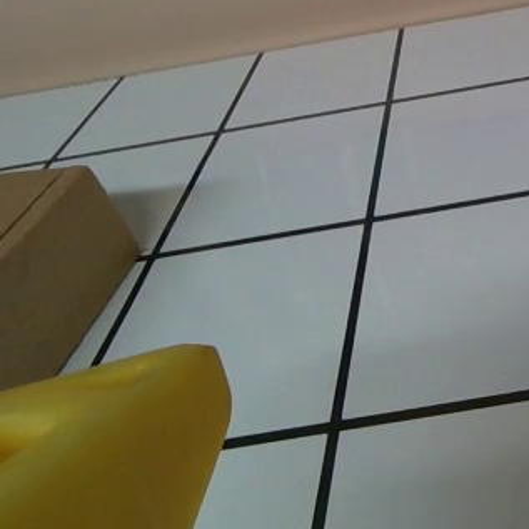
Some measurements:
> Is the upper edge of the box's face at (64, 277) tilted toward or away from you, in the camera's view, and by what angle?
2° away
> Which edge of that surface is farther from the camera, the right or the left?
right
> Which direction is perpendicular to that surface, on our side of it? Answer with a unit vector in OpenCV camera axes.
x=0.89, y=-0.04, z=-0.46
